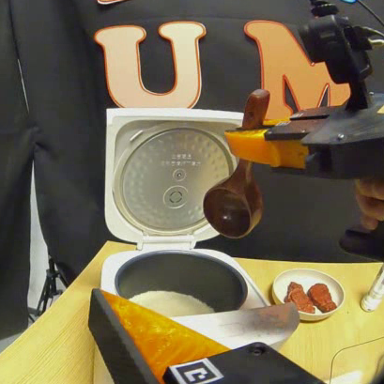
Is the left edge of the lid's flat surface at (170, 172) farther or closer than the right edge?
closer
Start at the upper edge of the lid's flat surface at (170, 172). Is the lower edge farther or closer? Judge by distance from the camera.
farther
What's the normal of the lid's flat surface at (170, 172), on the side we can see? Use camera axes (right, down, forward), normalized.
x=0.21, y=0.49, z=-0.85
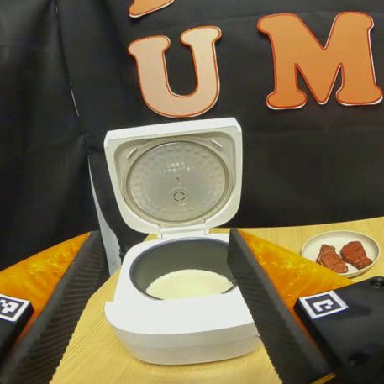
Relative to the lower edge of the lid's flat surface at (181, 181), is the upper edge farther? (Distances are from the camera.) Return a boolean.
false
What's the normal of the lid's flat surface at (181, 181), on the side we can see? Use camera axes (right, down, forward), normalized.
x=0.04, y=0.59, z=-0.80
